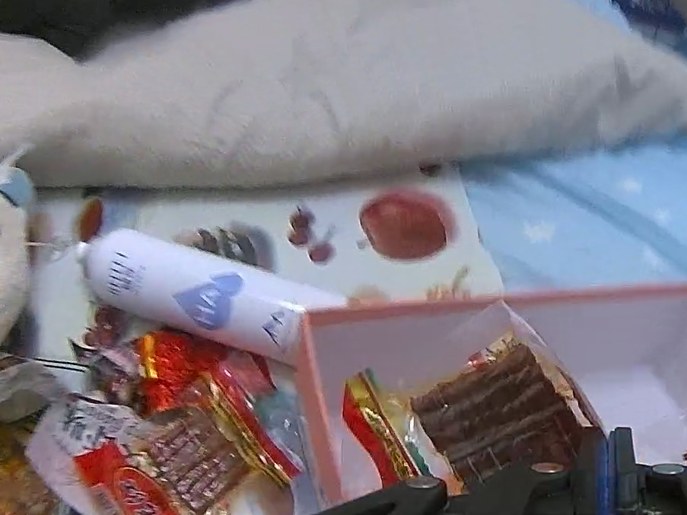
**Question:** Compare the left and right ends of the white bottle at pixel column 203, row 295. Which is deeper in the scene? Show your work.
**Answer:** Ends: right column 335, row 338; left column 77, row 248
Axis, left to right (right, down, forward): (0.95, 0.30, -0.08)
Result: the left end

